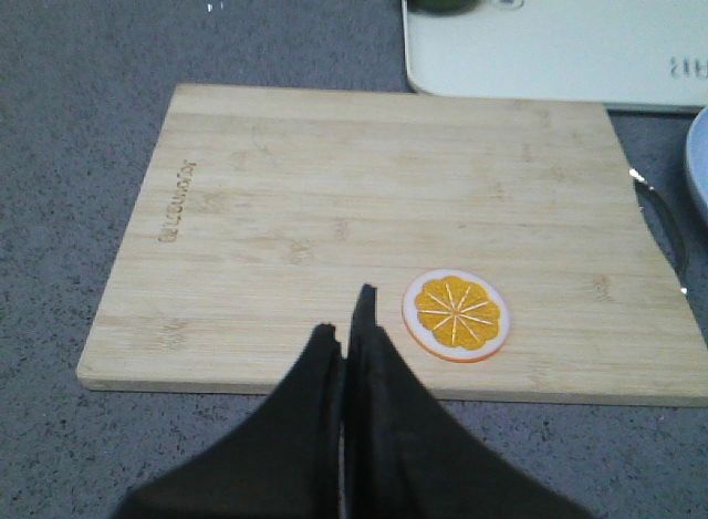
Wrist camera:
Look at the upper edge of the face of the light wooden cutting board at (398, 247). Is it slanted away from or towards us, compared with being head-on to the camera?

away

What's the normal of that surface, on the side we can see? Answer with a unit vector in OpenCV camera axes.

[0.04, -0.61, -0.79]

